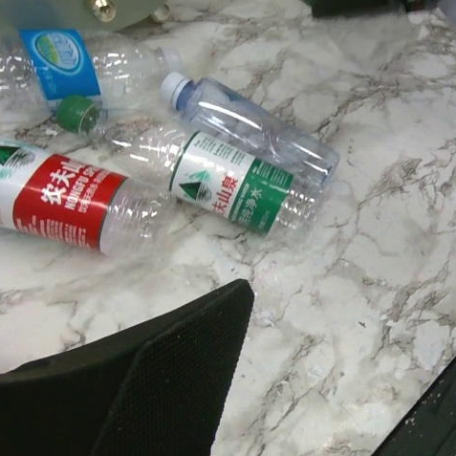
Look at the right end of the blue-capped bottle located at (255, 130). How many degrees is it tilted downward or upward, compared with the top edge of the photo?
28° downward.
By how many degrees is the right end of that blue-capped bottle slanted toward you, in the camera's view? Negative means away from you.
7
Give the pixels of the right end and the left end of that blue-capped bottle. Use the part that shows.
(334, 172) and (163, 82)
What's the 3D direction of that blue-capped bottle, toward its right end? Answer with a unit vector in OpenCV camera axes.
x=0.90, y=0.44, z=-0.07
